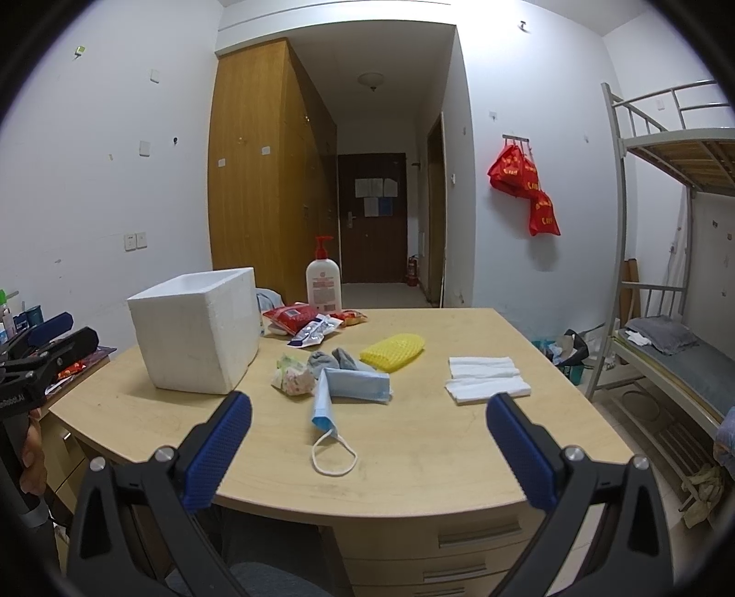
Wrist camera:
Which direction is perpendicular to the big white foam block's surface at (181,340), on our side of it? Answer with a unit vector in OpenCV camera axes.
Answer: x=0.05, y=0.27, z=-0.96
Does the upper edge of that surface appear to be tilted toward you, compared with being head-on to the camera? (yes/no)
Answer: yes
